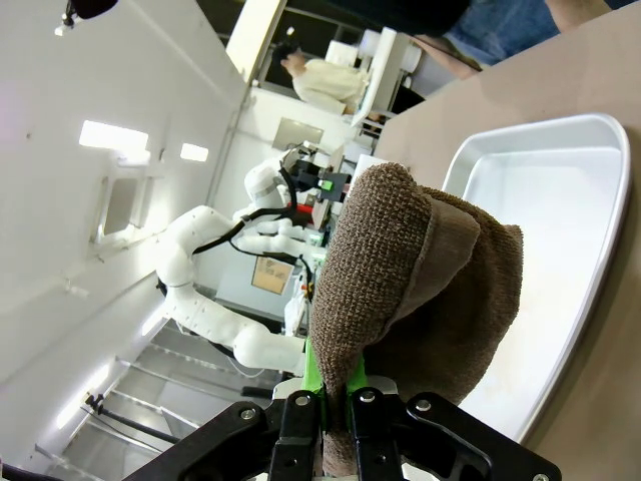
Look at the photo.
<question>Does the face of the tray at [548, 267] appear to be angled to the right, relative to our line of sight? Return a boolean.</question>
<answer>false</answer>
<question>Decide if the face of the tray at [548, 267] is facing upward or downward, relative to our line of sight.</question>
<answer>up</answer>
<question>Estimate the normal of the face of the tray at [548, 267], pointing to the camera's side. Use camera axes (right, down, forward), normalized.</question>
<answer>x=-0.97, y=-0.25, z=0.02</answer>
